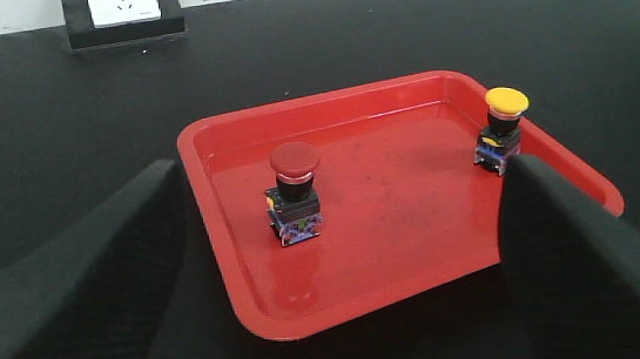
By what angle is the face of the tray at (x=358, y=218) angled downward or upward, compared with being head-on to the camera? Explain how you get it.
Normal (right, down, forward): x=0.01, y=-0.78, z=-0.63
Result: 48 deg up.
